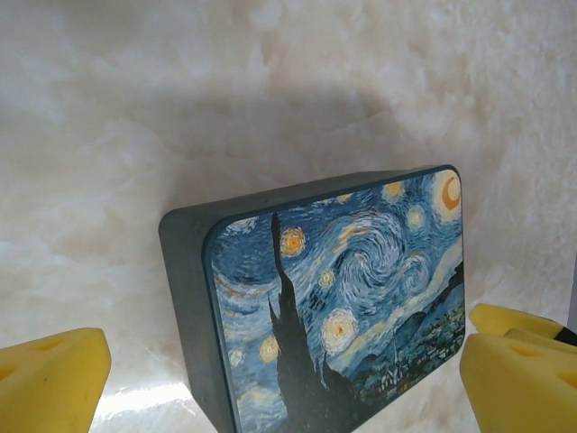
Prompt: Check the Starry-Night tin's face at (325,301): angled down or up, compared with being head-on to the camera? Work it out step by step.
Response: Normal (right, down, forward): [0.56, 0.09, -0.82]
Result: Down.

